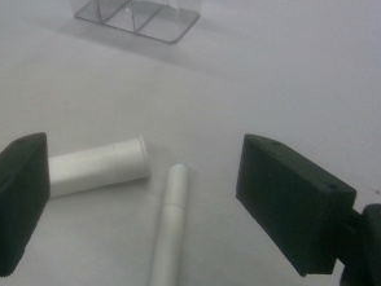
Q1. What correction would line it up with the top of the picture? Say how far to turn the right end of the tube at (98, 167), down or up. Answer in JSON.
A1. {"turn": "down", "degrees": 11}

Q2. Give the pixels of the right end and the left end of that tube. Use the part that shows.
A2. (147, 157) and (47, 178)

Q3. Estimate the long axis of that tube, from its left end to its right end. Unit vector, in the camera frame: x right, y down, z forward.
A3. (0.96, -0.21, 0.19)

